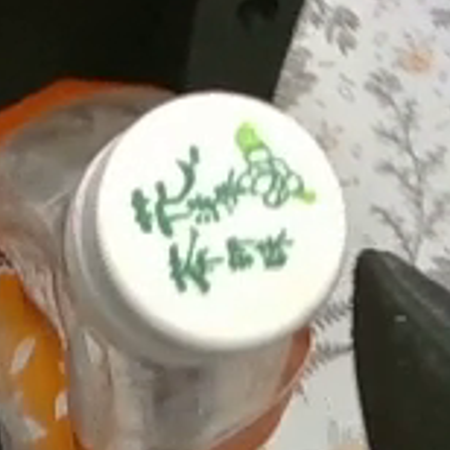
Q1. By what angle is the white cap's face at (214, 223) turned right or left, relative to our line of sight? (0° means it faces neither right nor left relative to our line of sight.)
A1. 14 degrees right

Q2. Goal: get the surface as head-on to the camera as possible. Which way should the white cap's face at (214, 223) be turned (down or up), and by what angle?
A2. turn it 12 degrees down

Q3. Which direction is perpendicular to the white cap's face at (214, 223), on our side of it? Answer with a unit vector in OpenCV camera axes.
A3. x=0.25, y=-0.20, z=-0.95

